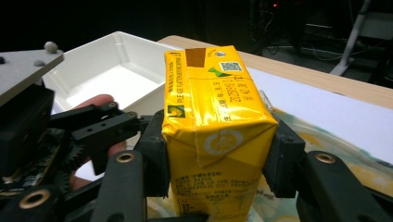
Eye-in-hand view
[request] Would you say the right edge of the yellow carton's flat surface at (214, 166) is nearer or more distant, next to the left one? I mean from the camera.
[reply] more distant
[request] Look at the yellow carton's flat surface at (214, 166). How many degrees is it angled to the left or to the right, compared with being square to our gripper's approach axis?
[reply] 5 deg right
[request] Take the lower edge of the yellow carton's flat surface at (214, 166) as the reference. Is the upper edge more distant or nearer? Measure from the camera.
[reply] nearer
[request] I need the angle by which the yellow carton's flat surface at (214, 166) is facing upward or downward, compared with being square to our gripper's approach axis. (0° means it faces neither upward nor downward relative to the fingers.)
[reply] 16 deg down
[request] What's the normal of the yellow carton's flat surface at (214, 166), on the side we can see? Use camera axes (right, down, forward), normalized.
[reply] (0.10, 0.56, -0.83)
